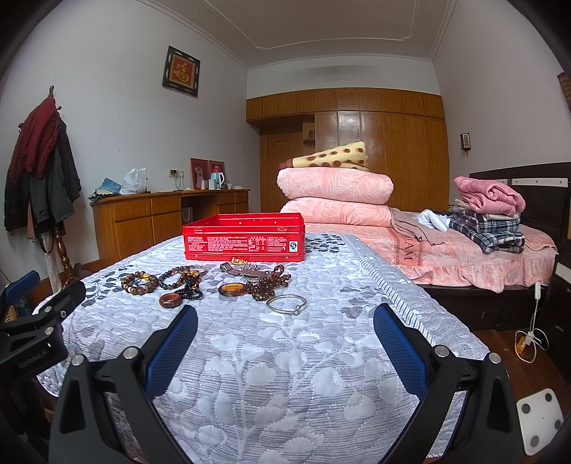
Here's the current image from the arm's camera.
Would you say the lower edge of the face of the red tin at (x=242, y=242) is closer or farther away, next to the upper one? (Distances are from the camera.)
farther away
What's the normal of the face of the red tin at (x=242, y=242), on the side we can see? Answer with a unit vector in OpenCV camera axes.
(-0.03, 0.17, -0.98)
